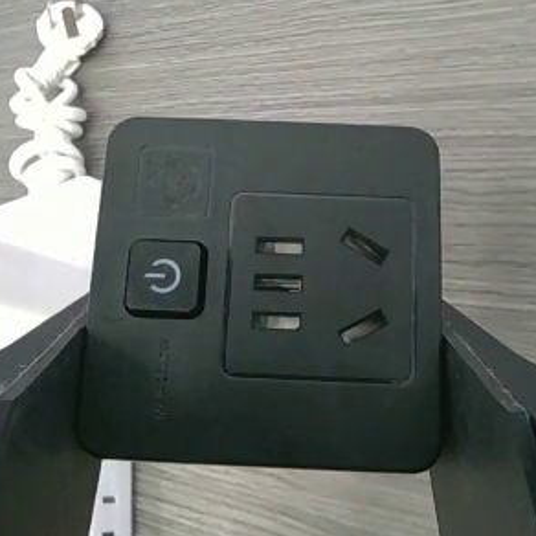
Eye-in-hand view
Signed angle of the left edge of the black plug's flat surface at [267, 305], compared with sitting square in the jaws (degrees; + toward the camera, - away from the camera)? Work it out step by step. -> Normal (right, down, forward): x=-0.02, y=-0.20, z=-0.98
Line between the fingertips: x=1.00, y=0.01, z=-0.01
Result: -1
